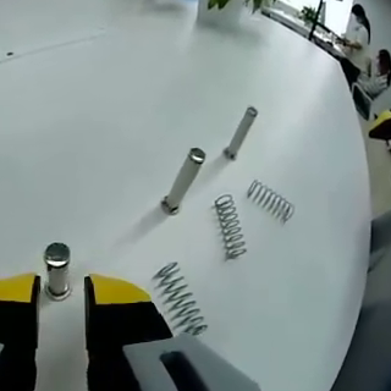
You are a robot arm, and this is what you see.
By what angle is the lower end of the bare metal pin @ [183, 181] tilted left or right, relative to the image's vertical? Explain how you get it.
Ends: lower [166, 212]; upper [200, 149]
Result: left by 28 deg

